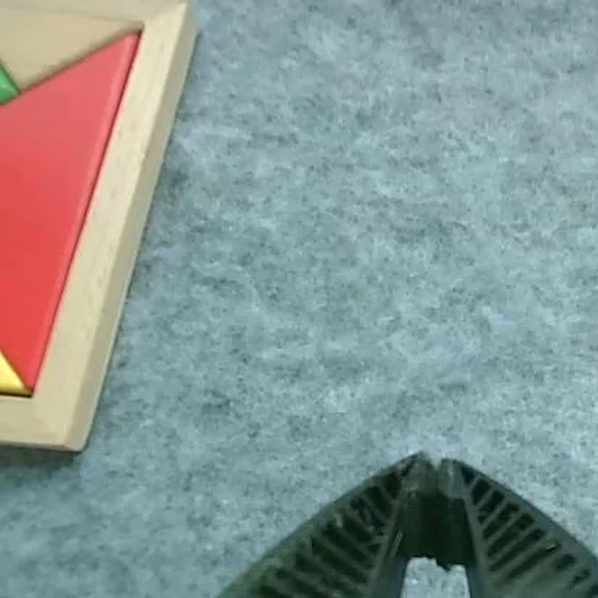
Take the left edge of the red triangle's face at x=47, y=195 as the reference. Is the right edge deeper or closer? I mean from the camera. Closer
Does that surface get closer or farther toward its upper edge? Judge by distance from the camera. Farther
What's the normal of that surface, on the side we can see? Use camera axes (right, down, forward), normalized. x=-0.18, y=-0.36, z=-0.91
